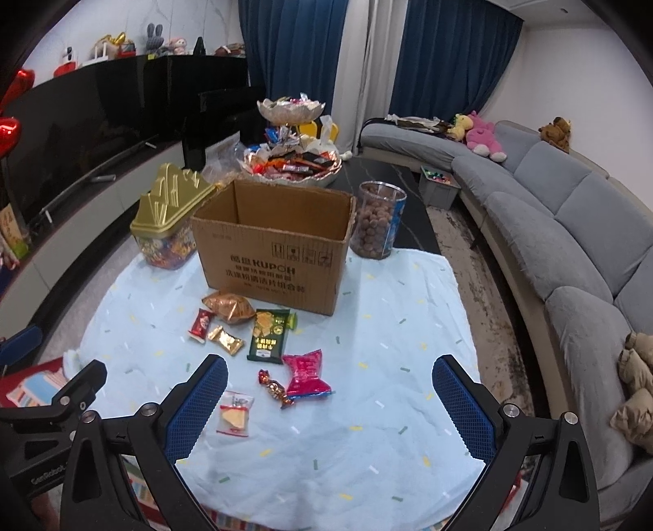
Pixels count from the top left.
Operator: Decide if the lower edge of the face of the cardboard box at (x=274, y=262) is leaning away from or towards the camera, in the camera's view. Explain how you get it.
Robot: Normal (right, down, forward): x=-0.20, y=0.65, z=-0.74
Result: away
